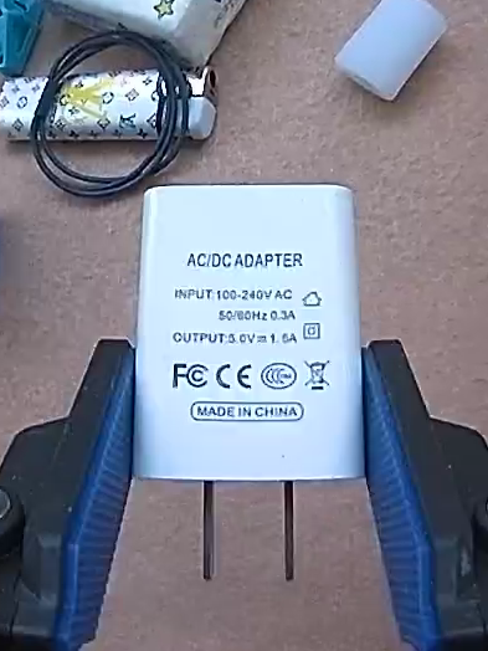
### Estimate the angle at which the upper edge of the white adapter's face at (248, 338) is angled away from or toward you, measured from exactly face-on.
7° away from me

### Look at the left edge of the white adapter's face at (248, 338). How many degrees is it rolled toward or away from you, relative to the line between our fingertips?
3° away from me

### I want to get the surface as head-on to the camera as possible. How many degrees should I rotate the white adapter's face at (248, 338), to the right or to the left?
turn it 2° to the right

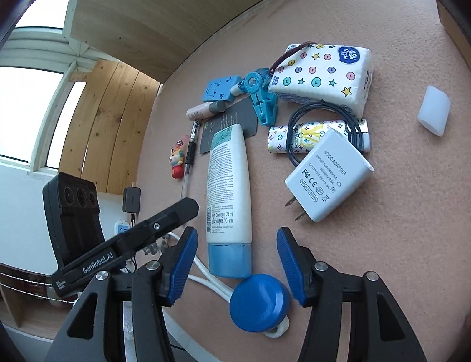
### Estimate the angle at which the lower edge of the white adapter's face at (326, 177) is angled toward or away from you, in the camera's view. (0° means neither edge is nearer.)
2° away from me

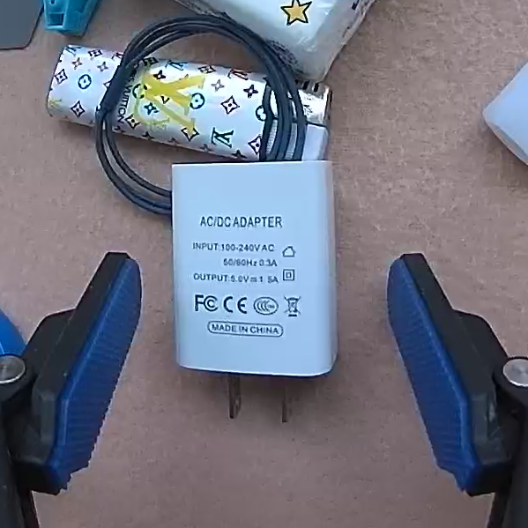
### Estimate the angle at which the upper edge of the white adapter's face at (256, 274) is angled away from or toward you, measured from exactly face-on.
7° toward me

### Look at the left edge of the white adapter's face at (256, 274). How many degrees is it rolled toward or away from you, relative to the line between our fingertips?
13° away from me

